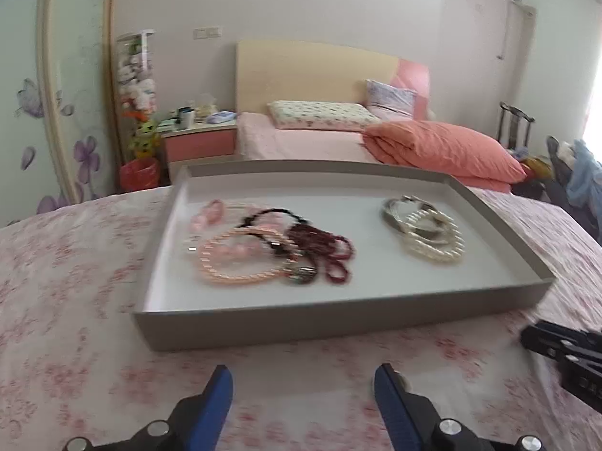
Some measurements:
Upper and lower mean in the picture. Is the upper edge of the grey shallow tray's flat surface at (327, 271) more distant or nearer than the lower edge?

more distant

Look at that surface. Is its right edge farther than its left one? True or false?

true

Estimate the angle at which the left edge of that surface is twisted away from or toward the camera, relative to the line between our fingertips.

toward the camera by 5°

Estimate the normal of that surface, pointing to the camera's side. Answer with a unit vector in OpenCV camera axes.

x=0.09, y=-0.83, z=-0.56

